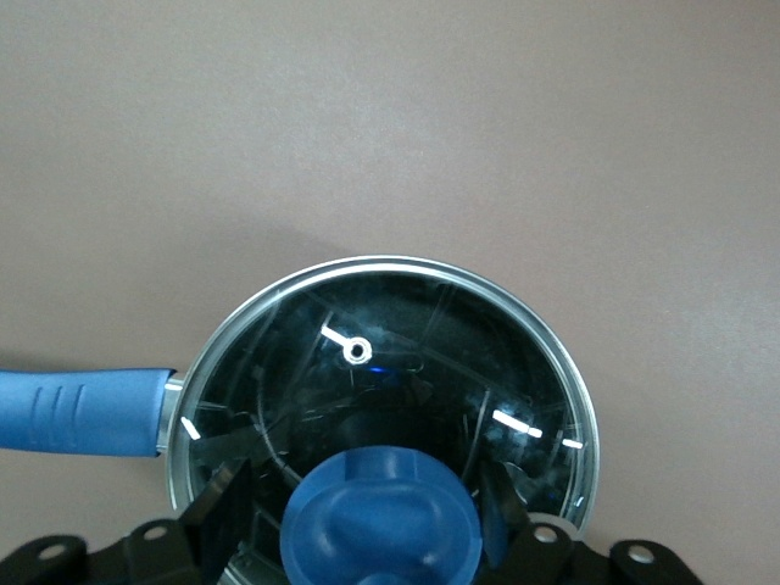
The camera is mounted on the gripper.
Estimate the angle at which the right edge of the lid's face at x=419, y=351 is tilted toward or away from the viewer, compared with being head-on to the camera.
Away by 4 deg.

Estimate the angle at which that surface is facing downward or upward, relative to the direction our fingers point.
Up by 7 deg.

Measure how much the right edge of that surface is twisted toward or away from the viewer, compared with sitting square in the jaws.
Away by 1 deg.

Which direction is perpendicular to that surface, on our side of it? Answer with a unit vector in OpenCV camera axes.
x=0.01, y=-0.04, z=-1.00

